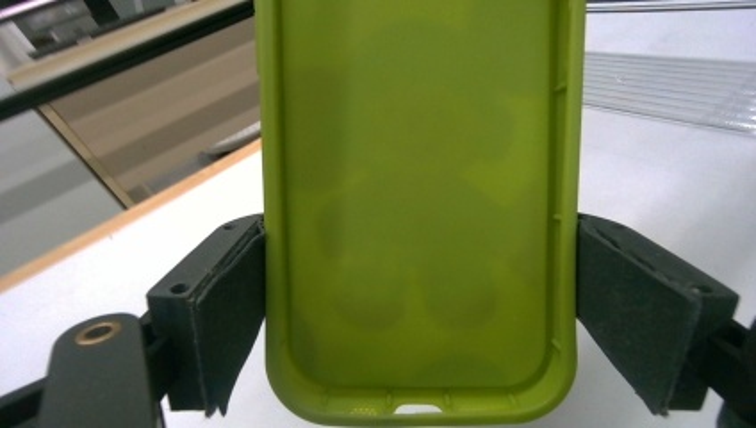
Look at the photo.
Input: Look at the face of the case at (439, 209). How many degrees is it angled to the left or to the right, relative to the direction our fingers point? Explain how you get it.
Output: Normal (right, down, forward): (-0.05, -0.02, -1.00)
Fingers: (0.00, -0.30, 0.95)
Result: 3 degrees left
